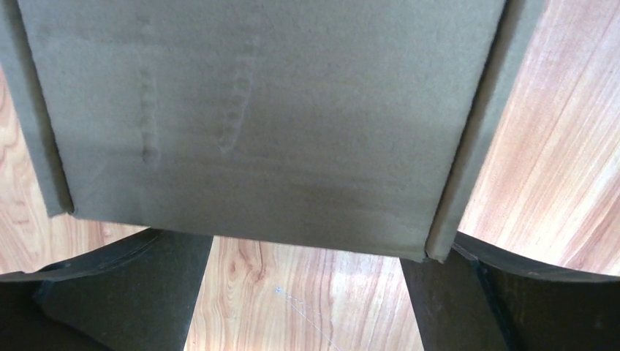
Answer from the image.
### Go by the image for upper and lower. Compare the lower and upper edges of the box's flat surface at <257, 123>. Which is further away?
The lower edge

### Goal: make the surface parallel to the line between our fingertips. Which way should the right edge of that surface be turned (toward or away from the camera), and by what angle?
Turn it 3° away from the camera

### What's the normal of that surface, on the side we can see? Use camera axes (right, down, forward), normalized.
(-0.05, 0.46, -0.89)

